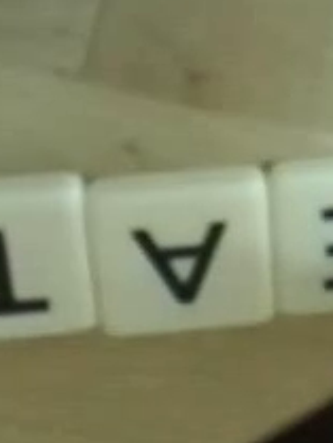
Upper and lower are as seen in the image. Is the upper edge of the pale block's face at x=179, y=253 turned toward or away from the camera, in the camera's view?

Toward.

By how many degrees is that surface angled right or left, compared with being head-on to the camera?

2° right.

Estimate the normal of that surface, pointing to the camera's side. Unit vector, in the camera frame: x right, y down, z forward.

(0.02, 0.56, -0.83)

